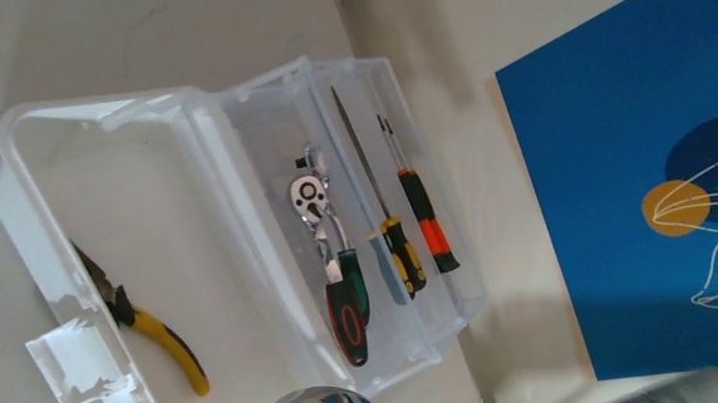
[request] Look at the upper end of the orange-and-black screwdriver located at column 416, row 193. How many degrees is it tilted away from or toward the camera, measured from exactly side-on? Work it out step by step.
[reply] Ends: upper column 379, row 114; lower column 450, row 271
Axis, lower to upper (right, down, forward): x=-0.43, y=-0.90, z=0.05
Result: 1 deg away.
